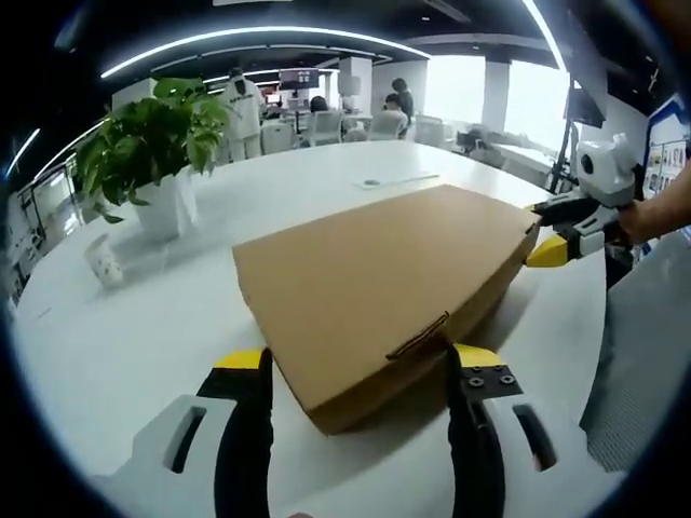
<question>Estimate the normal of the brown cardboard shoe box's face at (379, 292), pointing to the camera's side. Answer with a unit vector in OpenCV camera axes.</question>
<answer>(-0.05, -0.81, -0.59)</answer>
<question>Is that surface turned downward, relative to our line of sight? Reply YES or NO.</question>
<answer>NO</answer>
